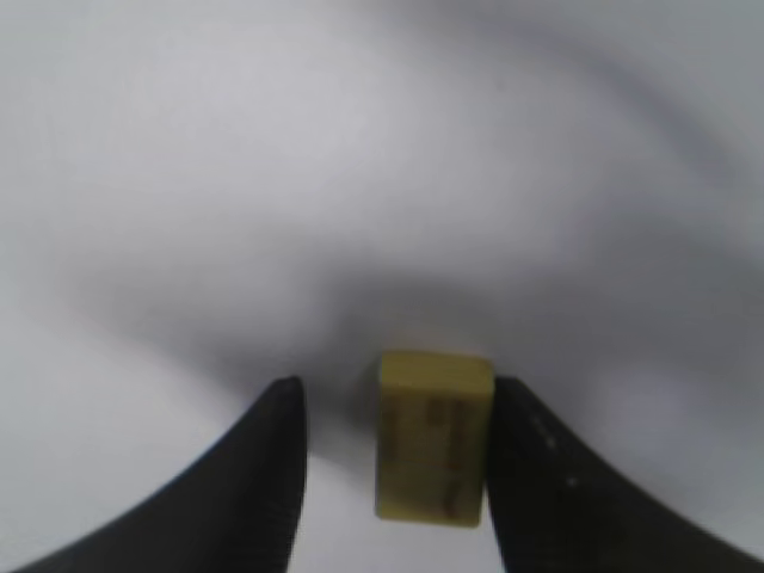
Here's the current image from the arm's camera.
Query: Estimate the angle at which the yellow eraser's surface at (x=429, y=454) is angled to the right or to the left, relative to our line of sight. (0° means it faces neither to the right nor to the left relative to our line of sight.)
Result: 4 deg left
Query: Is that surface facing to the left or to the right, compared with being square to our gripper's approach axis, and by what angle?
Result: 6 deg left
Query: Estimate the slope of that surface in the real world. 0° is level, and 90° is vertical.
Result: 1 deg
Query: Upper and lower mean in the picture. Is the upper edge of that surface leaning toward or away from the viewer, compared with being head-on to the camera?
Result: toward
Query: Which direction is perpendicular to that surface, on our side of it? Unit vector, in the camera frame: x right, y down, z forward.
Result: [-0.12, 0.38, -0.92]
